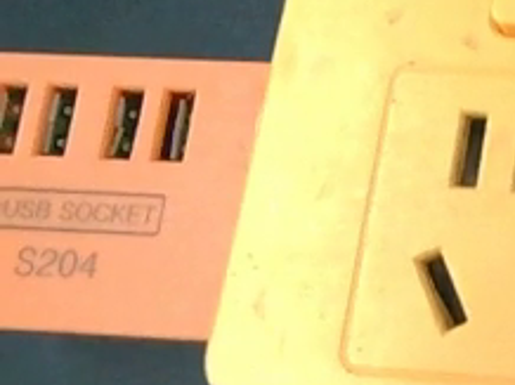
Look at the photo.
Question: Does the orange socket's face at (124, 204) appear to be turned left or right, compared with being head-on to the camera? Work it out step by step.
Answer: Normal (right, down, forward): (-0.50, -0.22, -0.84)
Result: Left.

